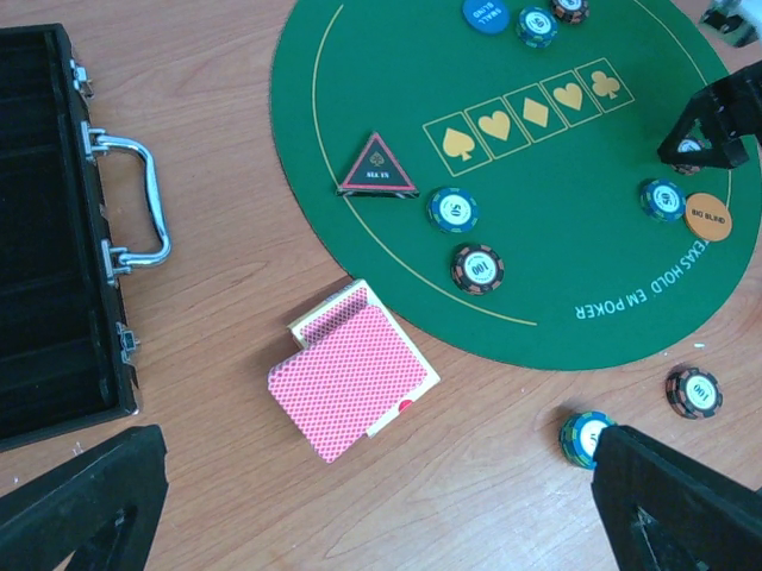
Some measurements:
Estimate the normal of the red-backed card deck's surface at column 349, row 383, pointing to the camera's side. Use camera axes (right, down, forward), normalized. (0.19, -0.31, -0.93)
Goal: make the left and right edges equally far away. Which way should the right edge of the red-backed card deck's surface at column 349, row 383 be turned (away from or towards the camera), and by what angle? Turn it towards the camera by 7°
